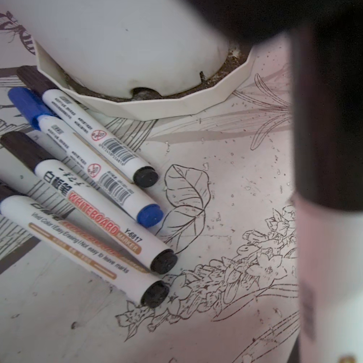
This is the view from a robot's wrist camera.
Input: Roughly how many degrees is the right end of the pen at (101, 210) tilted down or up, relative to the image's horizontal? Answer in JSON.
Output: {"direction": "down", "degrees": 40}
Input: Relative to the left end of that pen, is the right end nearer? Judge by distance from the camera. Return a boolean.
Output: true
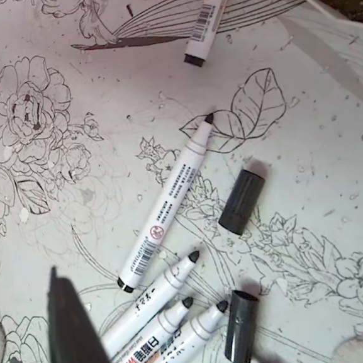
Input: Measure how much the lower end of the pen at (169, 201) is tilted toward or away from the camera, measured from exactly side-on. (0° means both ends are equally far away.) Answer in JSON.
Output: {"direction": "away", "degrees": 15}
